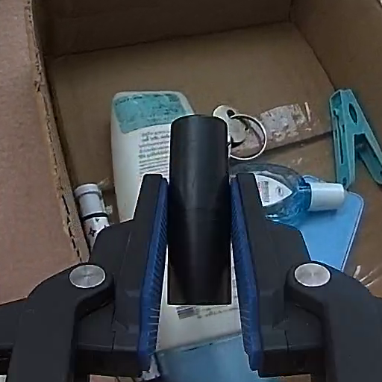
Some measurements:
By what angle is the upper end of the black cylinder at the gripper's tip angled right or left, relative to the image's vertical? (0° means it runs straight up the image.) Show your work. Ends: upper (202,115); lower (197,305)
Result: right by 2°
